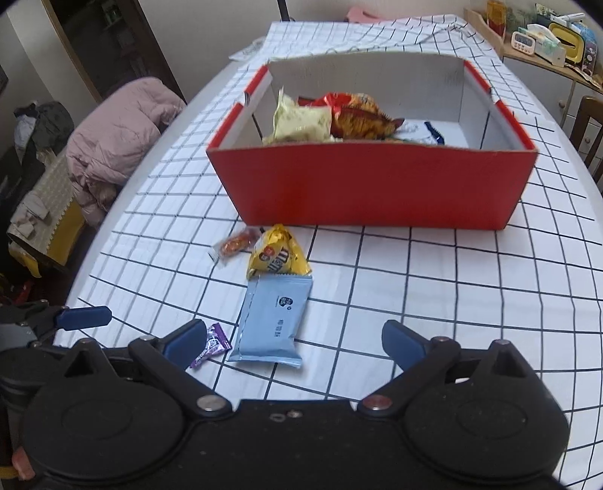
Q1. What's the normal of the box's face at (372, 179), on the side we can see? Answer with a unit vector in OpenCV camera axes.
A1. (-0.14, 0.87, -0.47)

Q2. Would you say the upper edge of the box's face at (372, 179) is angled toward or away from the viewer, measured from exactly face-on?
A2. Toward the viewer

